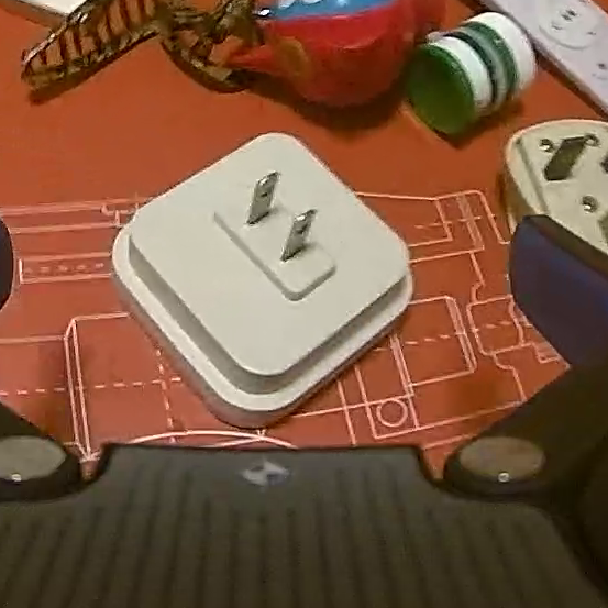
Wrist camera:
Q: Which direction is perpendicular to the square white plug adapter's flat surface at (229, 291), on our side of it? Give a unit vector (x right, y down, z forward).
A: (0.18, -0.39, -0.90)
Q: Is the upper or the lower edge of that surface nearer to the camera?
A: The lower edge.
